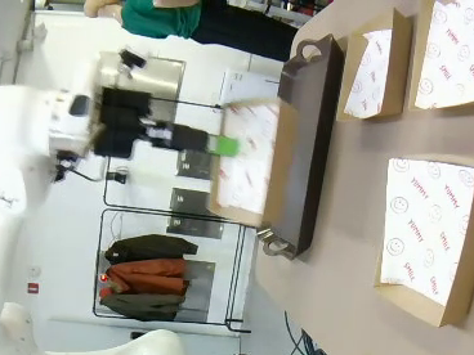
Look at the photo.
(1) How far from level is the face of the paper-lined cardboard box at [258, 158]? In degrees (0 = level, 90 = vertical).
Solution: 25 deg
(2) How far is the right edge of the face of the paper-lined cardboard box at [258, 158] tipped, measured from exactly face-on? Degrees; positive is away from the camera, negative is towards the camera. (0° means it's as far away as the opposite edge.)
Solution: -52
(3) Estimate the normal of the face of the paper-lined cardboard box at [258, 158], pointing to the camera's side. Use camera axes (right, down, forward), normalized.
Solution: [-0.81, -0.10, -0.58]
